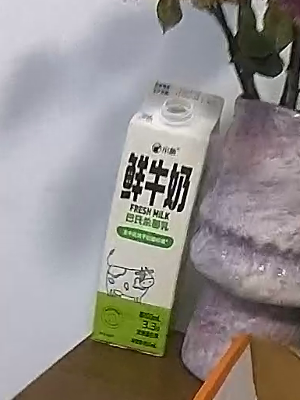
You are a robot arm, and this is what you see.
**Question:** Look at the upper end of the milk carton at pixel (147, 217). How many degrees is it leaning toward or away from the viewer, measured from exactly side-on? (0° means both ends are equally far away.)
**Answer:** 13° toward

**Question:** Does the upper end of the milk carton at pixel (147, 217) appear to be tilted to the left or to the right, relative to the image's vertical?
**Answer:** right

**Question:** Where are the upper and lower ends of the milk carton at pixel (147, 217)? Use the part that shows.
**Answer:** (179, 86) and (126, 350)

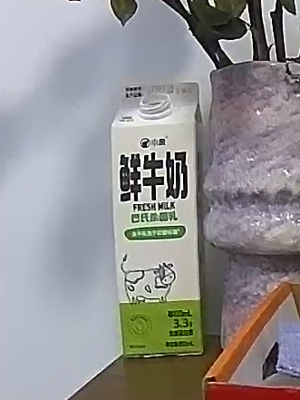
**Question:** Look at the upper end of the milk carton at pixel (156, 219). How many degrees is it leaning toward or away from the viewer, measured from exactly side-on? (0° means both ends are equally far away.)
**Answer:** 5° toward

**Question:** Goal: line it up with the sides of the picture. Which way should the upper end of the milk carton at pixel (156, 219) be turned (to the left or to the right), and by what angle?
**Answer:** turn it 3° right

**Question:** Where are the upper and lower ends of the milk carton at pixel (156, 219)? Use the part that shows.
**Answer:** (153, 83) and (166, 356)

